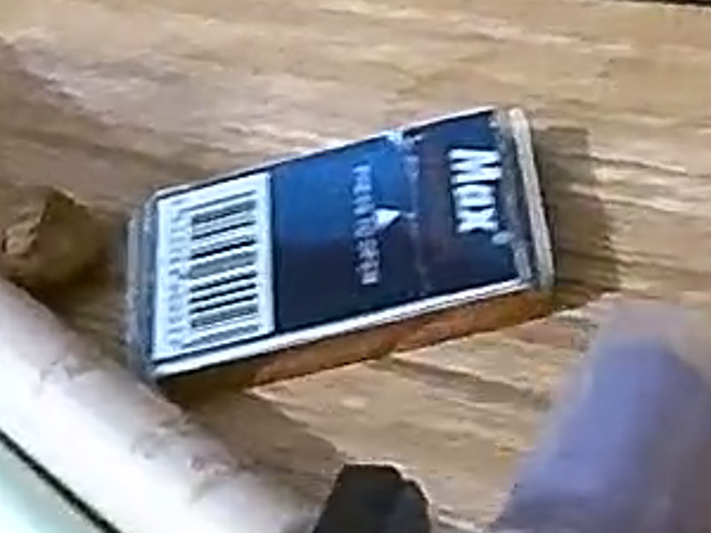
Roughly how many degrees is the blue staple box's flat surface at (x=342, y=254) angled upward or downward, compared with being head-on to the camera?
up by 34°
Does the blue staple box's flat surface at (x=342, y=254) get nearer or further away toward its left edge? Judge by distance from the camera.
further away
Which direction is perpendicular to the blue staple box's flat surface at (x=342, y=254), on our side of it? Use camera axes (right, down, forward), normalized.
[-0.31, -0.53, -0.79]
